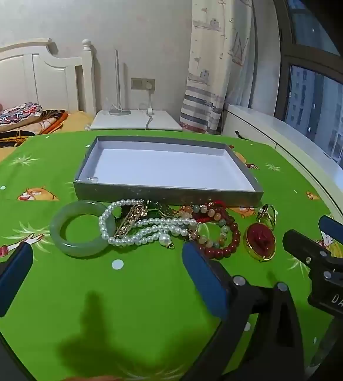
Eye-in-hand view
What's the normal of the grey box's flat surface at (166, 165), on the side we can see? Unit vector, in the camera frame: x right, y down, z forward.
[0.17, -0.77, -0.61]
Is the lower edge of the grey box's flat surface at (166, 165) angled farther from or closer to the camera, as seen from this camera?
closer
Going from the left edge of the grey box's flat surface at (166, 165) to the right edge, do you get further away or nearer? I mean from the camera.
further away
